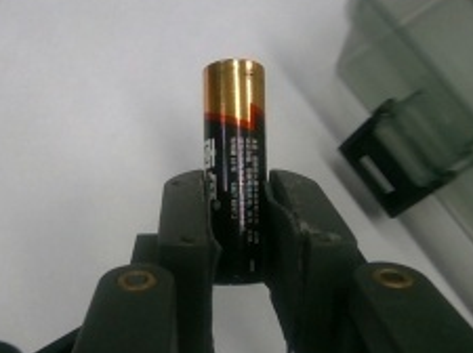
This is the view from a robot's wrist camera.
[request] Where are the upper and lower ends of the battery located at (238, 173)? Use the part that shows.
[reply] (233, 59) and (243, 282)
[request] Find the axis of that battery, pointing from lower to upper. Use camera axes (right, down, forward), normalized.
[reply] (-0.05, -1.00, 0.04)
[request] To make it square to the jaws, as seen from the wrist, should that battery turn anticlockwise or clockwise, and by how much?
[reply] Turn it 3 degrees clockwise.
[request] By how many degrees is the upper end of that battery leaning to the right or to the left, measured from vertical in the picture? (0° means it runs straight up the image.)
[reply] 2 degrees left.
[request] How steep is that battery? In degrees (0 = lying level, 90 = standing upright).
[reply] 13 degrees.
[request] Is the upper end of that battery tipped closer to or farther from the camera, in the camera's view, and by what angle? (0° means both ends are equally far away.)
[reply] 3 degrees farther.
